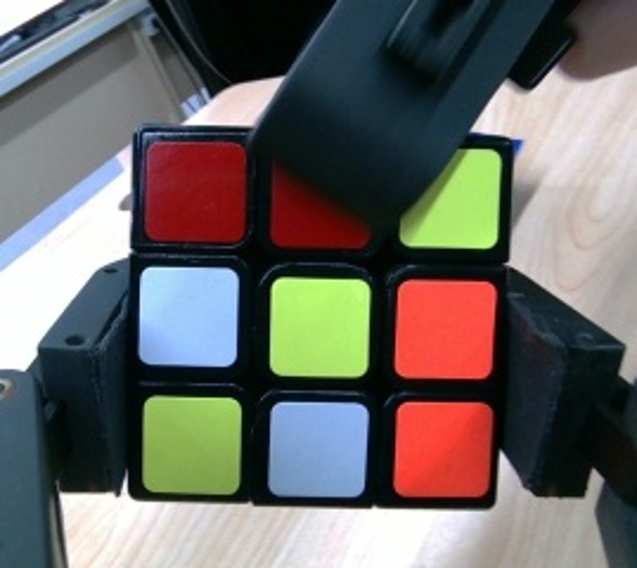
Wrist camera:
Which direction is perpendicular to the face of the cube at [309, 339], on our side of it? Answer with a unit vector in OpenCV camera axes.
x=0.13, y=0.07, z=-0.99
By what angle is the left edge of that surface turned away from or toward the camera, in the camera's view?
6 degrees toward
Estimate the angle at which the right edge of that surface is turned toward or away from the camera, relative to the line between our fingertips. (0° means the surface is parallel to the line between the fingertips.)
1 degree toward
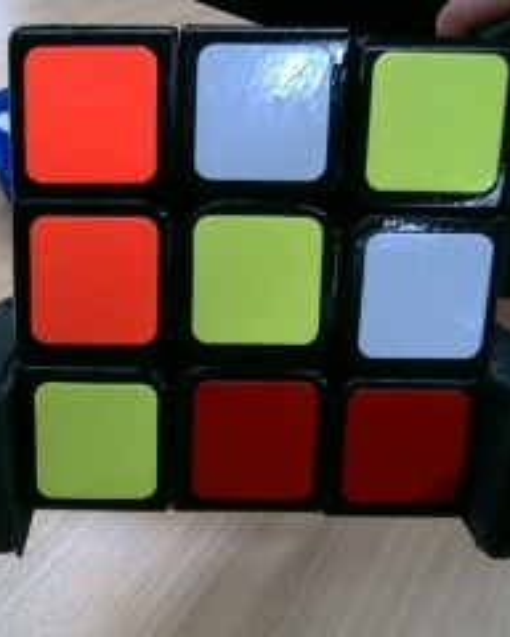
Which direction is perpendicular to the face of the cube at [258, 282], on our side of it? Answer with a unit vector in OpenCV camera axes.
x=0.11, y=0.24, z=-0.97
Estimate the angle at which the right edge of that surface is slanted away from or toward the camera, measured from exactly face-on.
7 degrees away
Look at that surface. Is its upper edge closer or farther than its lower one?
closer
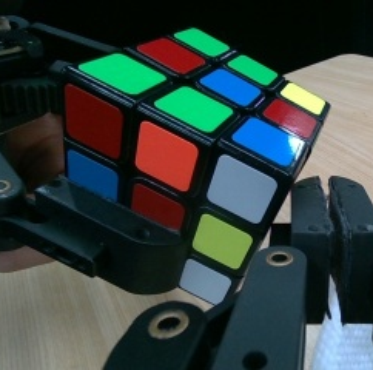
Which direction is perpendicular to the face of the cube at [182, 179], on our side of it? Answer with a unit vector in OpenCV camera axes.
x=-0.34, y=0.47, z=-0.81
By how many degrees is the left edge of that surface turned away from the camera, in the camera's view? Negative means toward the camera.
23
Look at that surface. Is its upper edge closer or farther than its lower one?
closer
